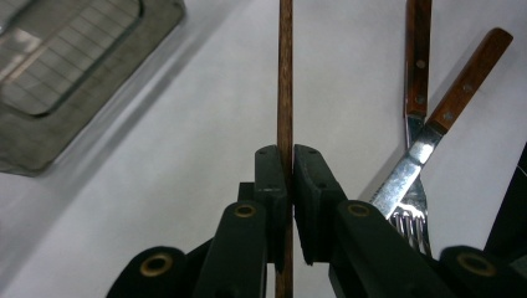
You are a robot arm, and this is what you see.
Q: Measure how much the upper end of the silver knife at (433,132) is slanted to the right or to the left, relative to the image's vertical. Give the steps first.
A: Ends: upper (505,30); lower (377,212)
Result: 35° right
